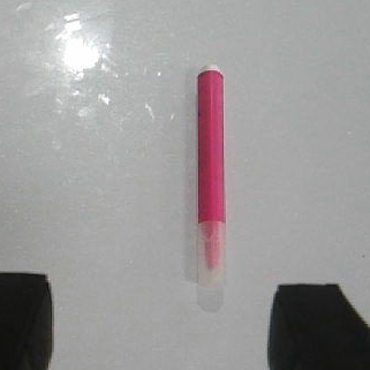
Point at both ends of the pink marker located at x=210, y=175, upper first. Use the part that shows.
x=210, y=65 and x=211, y=285
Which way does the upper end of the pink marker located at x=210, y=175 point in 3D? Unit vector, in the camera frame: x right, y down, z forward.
(0.00, -0.98, 0.21)
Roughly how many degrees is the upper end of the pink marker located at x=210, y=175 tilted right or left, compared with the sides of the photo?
0 degrees
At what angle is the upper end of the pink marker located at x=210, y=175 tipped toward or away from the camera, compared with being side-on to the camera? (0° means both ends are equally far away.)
14 degrees away
